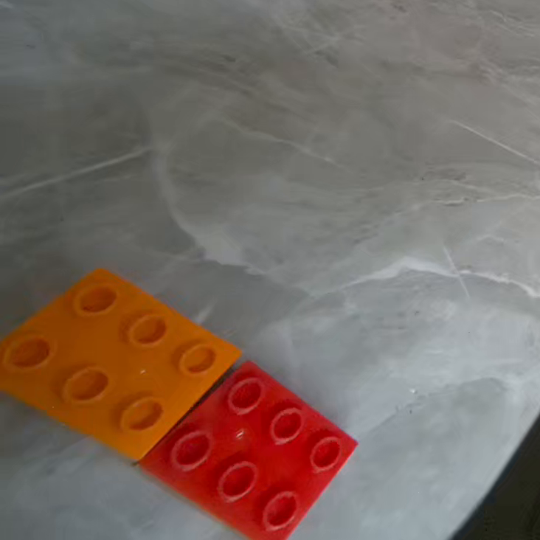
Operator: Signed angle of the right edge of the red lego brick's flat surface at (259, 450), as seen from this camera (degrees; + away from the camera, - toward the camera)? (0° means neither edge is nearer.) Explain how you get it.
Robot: Normal (right, down, forward): x=0.17, y=-0.24, z=-0.96
Result: 10
